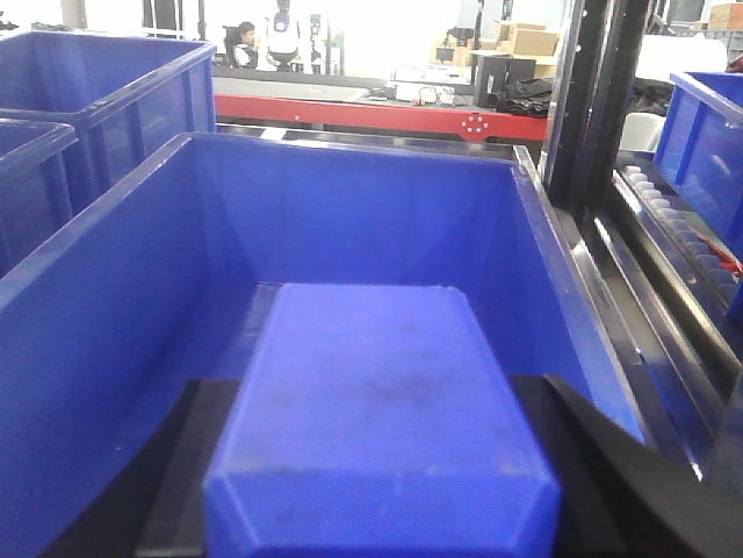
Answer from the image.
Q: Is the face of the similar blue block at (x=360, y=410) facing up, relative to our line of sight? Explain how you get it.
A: Normal (right, down, forward): [0.04, -0.91, -0.41]
Result: Yep.
